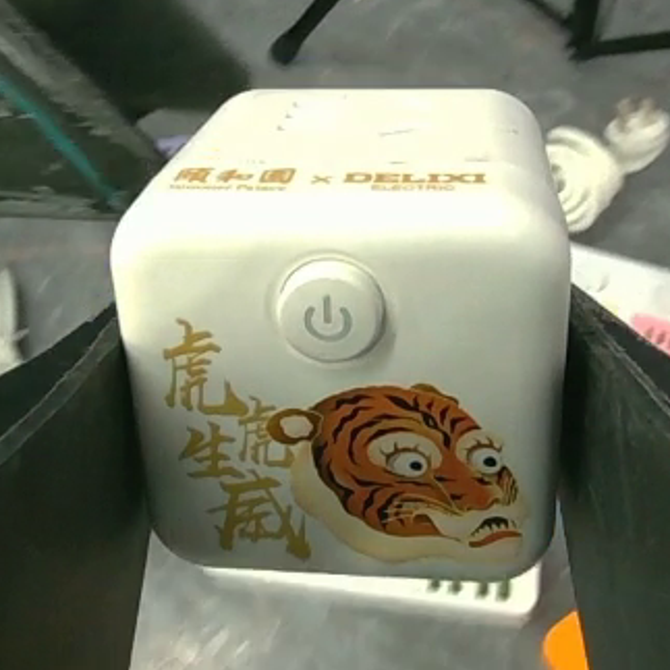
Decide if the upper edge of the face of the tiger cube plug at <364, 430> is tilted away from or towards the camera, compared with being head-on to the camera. Towards the camera.
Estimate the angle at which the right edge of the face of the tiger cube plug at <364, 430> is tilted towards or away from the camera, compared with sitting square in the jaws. 4° towards the camera.
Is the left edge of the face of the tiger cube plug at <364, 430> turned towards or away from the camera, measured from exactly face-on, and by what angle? 5° away from the camera.
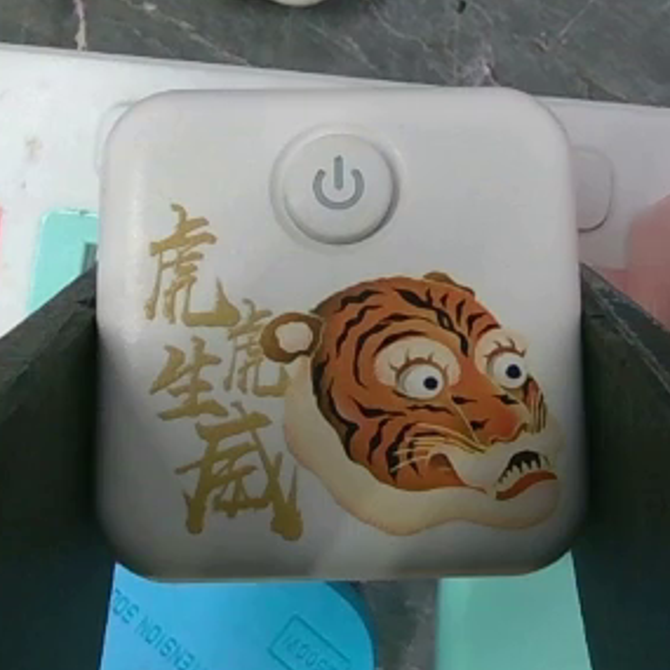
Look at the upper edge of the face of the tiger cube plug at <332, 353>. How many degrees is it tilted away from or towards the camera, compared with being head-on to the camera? 1° away from the camera.
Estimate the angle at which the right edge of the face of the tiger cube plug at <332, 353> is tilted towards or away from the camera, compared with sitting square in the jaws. 0°.
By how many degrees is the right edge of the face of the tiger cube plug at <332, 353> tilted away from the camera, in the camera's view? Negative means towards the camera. -1
